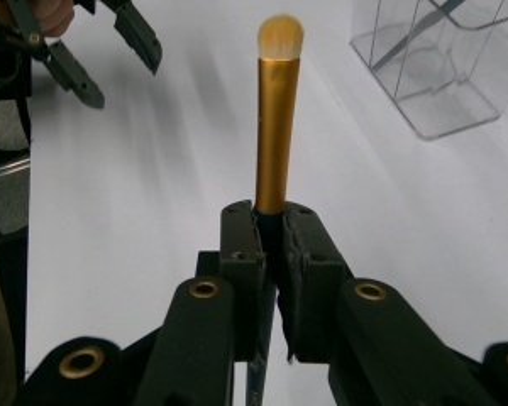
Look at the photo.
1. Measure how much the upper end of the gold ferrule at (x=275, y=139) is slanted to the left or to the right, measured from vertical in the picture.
4 degrees right.
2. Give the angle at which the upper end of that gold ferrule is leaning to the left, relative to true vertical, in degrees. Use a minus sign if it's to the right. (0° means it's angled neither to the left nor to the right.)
-11
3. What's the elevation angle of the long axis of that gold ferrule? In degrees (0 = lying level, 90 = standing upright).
67 degrees.
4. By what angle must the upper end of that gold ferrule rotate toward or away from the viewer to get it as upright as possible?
Turn it 21 degrees toward the viewer.
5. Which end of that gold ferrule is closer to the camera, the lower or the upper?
Upper.
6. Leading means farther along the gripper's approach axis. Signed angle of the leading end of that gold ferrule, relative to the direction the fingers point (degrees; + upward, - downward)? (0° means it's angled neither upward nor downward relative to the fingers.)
-69
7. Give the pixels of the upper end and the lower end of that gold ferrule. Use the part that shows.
(x=281, y=59) and (x=270, y=213)
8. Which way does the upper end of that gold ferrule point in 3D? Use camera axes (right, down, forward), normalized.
x=0.03, y=-0.79, z=-0.61
